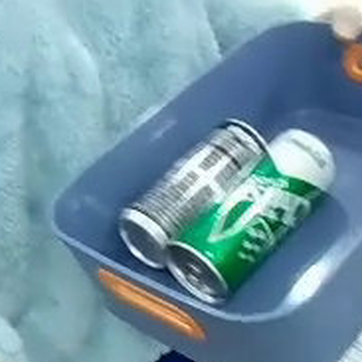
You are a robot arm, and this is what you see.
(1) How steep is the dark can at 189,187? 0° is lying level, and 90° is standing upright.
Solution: 1 deg
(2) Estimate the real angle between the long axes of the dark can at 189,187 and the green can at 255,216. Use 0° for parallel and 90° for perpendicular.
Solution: 2 deg
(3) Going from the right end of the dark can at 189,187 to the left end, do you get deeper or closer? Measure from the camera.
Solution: Closer
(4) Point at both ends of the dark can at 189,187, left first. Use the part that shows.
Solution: 125,246 and 254,130
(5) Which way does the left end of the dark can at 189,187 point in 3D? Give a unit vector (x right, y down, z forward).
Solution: [-0.66, 0.60, -0.46]
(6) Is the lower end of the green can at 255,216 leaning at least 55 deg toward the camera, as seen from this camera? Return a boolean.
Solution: False
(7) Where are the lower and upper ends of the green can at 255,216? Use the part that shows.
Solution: 187,289 and 324,144
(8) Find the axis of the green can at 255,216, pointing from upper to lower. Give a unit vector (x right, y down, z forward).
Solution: [-0.62, 0.62, -0.48]
